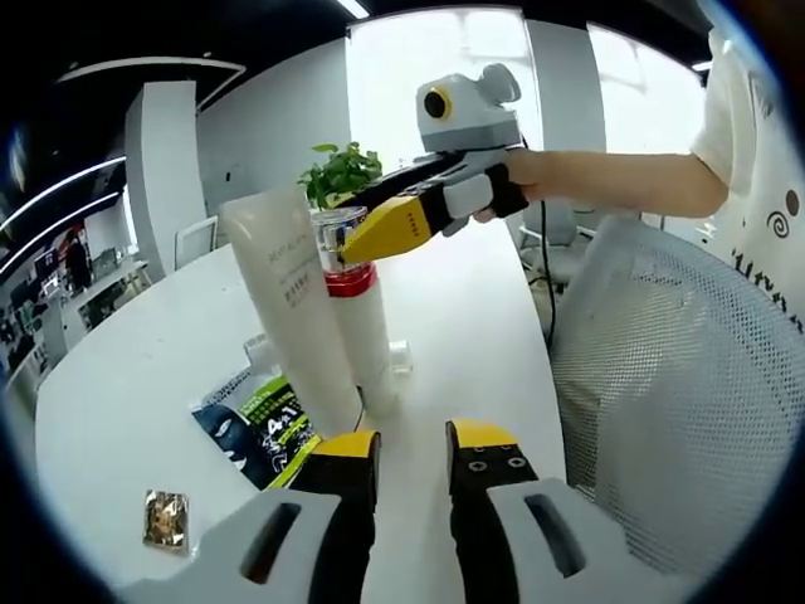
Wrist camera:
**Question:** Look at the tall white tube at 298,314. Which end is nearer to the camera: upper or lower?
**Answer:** upper

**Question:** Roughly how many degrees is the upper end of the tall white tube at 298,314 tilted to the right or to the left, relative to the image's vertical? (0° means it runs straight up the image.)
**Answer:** left by 19 deg

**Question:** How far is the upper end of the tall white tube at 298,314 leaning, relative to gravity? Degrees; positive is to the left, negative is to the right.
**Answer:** 2

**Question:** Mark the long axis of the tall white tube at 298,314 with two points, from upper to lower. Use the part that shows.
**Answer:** 264,190 and 348,432

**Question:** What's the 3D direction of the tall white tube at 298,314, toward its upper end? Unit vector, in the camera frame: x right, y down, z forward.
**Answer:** x=-0.14, y=-0.88, z=-0.45

